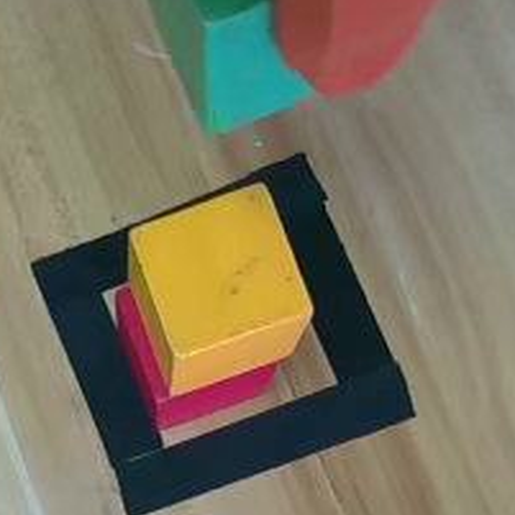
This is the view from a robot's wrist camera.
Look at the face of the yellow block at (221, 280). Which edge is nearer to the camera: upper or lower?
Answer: the lower edge
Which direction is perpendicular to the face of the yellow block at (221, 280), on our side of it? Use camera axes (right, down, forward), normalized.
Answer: (0.11, -0.38, -0.92)
